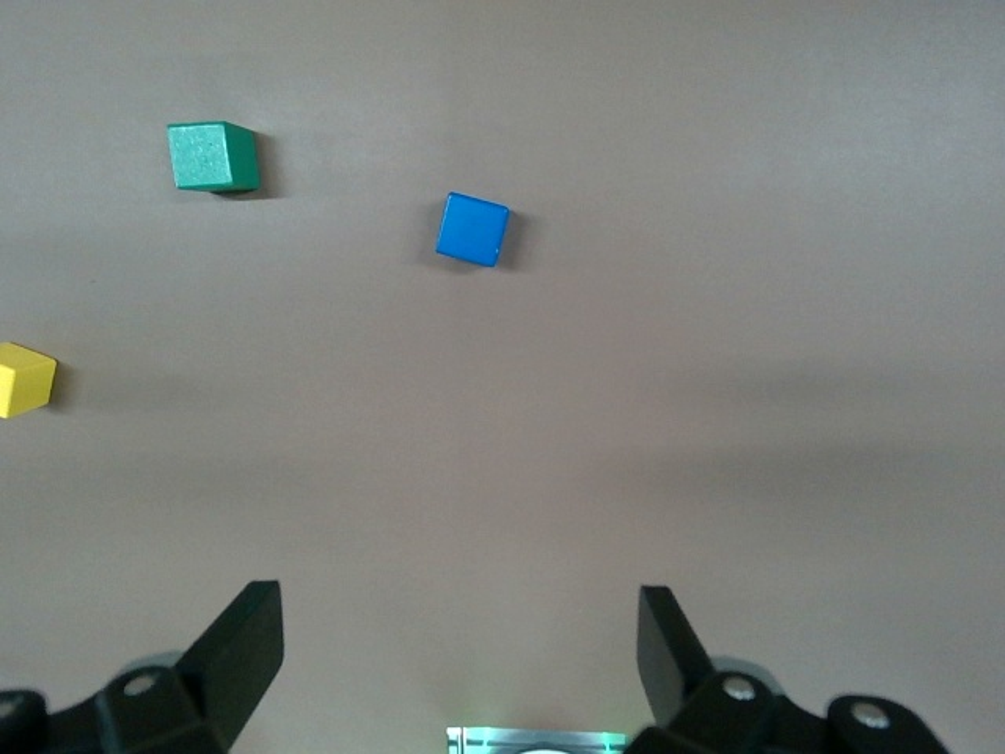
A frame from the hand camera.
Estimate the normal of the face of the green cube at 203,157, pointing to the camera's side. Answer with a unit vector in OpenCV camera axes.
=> x=-0.05, y=0.24, z=-0.97
